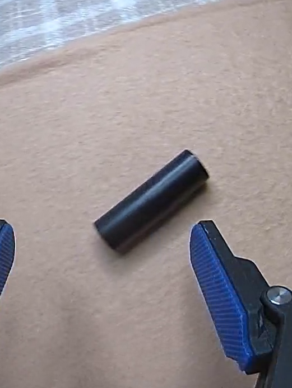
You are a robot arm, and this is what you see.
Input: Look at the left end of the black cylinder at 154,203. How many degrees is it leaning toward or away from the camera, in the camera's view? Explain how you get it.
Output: Ends: left 105,241; right 202,163
Axis, right to left (right, down, forward): [-0.78, 0.63, 0.00]
Result: 0°
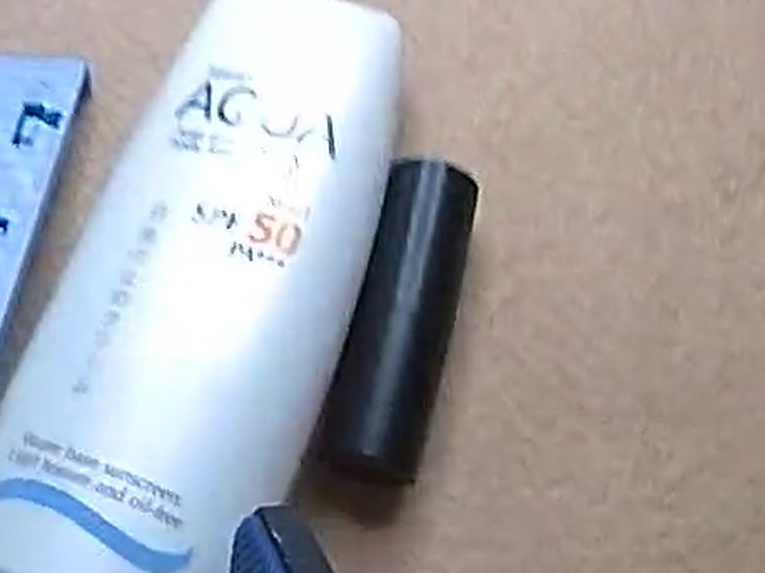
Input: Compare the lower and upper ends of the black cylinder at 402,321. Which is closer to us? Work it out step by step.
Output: Ends: lower 354,480; upper 443,160
Axis, upper to lower (right, down, forward): [-0.26, 0.90, -0.36]
Result: the lower end
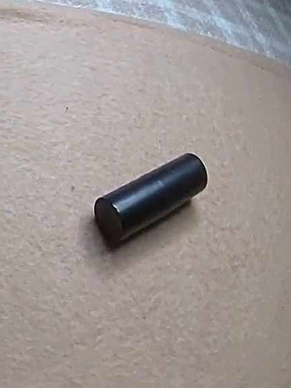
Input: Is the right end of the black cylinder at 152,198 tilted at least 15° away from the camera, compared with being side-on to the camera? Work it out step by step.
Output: Ends: right 204,164; left 99,230
Axis, left to right (right, down, forward): [0.69, -0.39, 0.61]
Result: yes
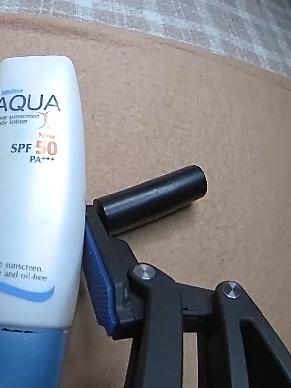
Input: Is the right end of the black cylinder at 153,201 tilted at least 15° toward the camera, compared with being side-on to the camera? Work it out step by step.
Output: Ends: right 206,177; left 99,222
Axis, left to right (right, down, forward): [0.84, -0.32, 0.43]
Result: no
